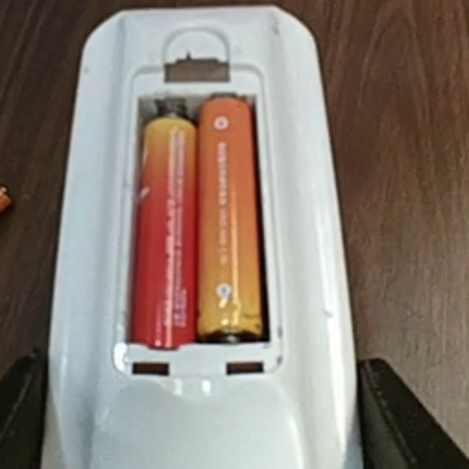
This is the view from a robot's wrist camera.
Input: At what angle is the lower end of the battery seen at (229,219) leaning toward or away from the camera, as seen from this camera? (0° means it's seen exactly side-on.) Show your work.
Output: Ends: lower (235,342); upper (223,96)
Axis, upper to lower (right, down, forward): [0.05, 0.92, -0.40]
Result: 26 degrees toward
